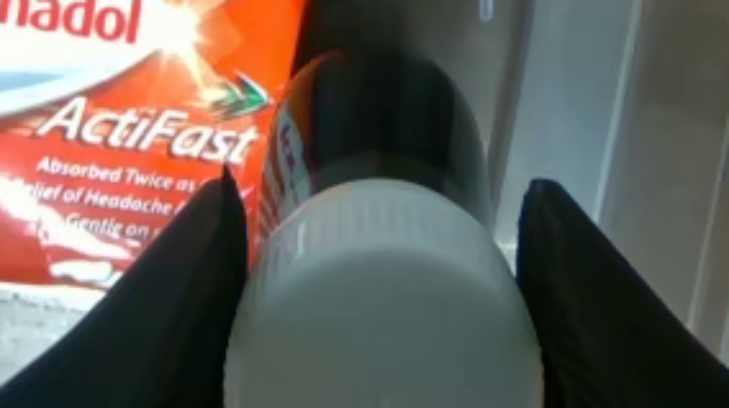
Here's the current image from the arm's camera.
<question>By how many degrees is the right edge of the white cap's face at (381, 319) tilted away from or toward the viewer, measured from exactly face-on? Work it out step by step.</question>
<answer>Normal (right, down, forward): x=0.06, y=0.26, z=-0.96
Result: 5° away</answer>
